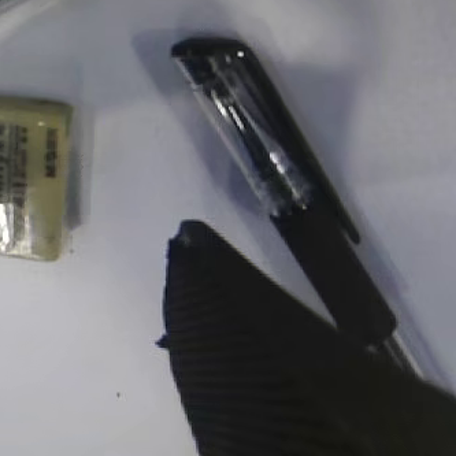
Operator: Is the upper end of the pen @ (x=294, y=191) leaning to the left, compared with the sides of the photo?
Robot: Yes
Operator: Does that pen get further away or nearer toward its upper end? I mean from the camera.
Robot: Nearer
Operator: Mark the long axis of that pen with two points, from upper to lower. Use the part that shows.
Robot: (x=203, y=29) and (x=401, y=381)
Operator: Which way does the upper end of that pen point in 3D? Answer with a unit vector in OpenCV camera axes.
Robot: [-0.44, -0.83, -0.34]
